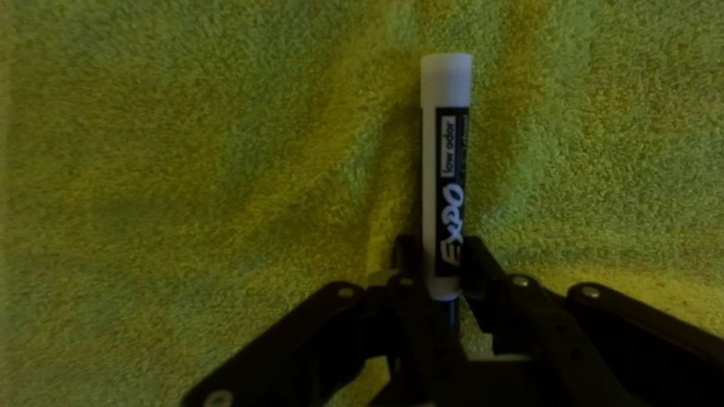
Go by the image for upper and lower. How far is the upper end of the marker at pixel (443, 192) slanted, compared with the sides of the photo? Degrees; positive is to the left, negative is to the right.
-1
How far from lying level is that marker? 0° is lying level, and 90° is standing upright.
0°
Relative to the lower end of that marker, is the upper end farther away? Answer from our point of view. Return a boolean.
False
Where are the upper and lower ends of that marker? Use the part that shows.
(445, 53) and (441, 326)
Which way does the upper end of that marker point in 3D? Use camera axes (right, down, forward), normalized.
[-0.02, -0.98, -0.19]
